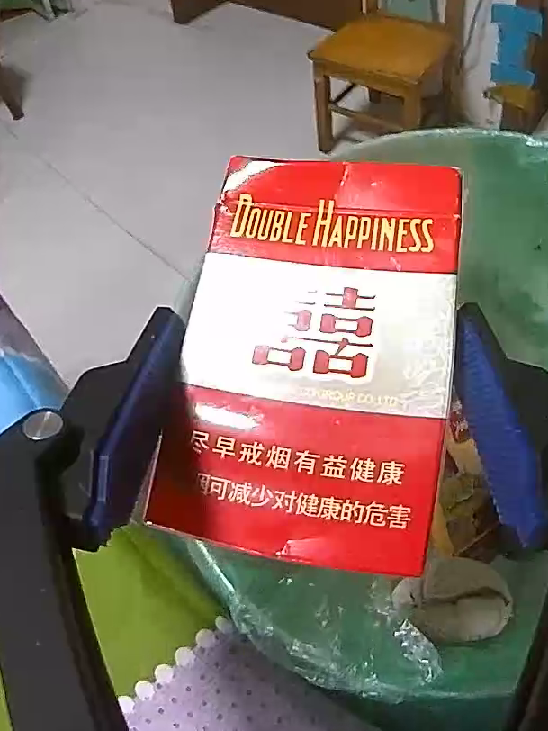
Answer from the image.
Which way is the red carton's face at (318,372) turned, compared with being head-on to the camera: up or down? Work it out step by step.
Normal (right, down, forward): x=-0.20, y=-0.17, z=-0.97
Result: Up
